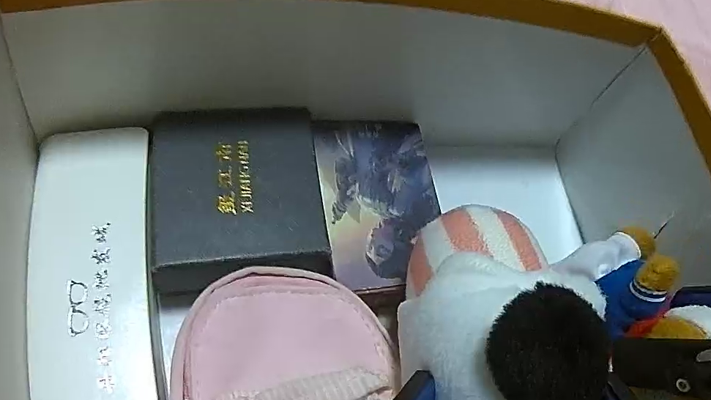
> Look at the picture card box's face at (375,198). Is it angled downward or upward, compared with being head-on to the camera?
up
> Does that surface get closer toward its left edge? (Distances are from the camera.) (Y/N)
Y
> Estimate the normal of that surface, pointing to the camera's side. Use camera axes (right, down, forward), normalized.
[0.22, -0.48, -0.85]
